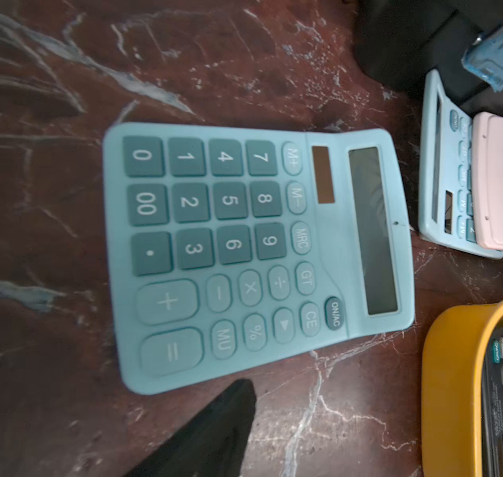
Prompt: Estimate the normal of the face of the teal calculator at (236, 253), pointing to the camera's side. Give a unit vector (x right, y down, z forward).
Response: x=-0.04, y=-0.09, z=-1.00

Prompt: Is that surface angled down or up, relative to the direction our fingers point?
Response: up

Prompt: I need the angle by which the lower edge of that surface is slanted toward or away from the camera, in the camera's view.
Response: 2° toward

